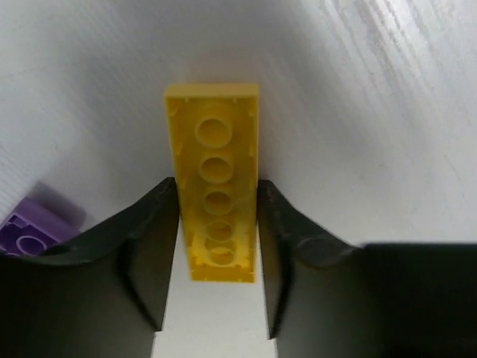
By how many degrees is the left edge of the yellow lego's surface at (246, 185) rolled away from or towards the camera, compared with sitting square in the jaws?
Away by 2 deg.
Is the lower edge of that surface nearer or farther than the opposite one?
Farther.
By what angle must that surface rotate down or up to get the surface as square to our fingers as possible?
Turn it down by 21 deg.
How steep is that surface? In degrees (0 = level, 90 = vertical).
2 deg.
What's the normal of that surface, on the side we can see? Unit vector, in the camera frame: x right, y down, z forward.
(-0.02, 0.58, -0.82)
